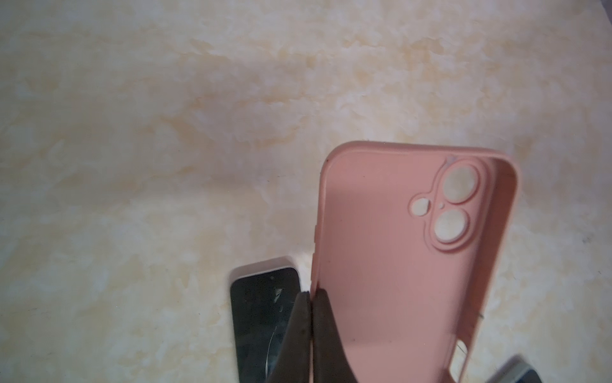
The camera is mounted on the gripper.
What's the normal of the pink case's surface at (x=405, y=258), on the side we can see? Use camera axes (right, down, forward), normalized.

(0.07, 0.23, -0.97)

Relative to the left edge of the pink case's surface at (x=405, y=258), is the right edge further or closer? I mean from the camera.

Further.

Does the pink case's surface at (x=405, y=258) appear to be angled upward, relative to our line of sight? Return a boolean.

False

